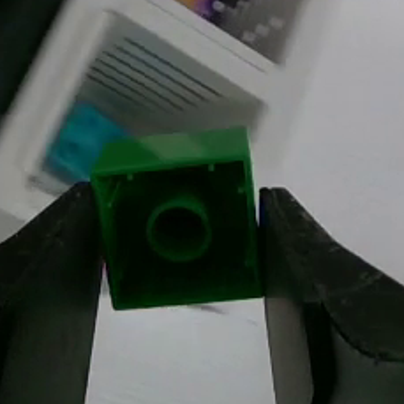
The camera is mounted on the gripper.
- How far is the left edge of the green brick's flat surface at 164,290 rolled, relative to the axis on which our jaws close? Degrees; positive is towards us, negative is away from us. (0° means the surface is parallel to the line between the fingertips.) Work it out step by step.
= Normal (right, down, forward): (-0.04, 0.13, -0.99)
Line between the fingertips: (1.00, -0.01, -0.01)
Result: -2
